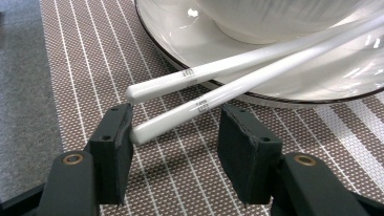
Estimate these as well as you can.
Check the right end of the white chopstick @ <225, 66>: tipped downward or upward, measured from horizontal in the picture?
Up

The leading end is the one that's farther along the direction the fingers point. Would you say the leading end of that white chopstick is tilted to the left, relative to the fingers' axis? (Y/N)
N

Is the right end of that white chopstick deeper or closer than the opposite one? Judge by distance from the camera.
Deeper

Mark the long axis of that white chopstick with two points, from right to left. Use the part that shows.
<361, 24> and <126, 97>

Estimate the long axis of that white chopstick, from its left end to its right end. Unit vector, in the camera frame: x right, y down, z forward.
x=0.89, y=-0.30, z=0.34

